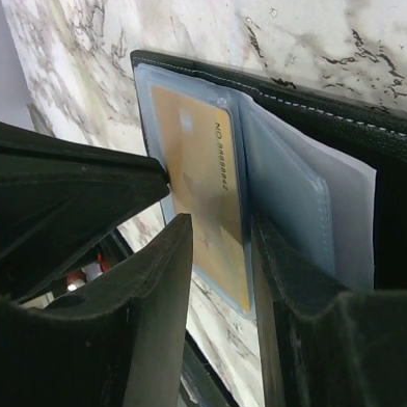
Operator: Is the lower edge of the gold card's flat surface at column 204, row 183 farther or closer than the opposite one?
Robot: Farther.
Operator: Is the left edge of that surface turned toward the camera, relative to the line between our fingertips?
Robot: Nope.
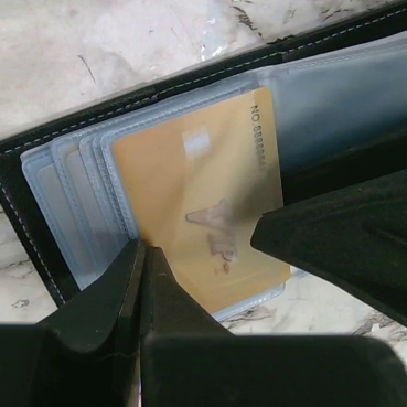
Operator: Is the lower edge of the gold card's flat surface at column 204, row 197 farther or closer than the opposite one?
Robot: Farther.
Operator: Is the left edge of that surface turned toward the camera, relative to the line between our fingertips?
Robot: Yep.
